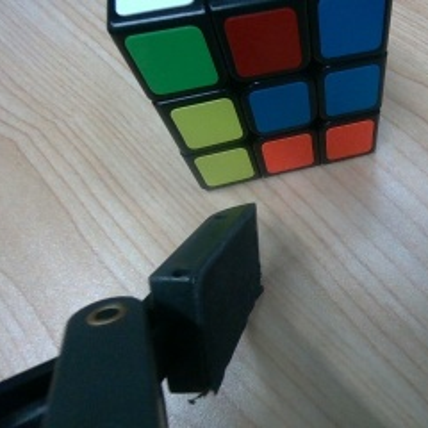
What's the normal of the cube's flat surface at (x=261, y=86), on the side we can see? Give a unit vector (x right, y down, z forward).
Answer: [0.12, 0.82, -0.56]
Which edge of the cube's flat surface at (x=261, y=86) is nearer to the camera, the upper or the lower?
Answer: The upper edge
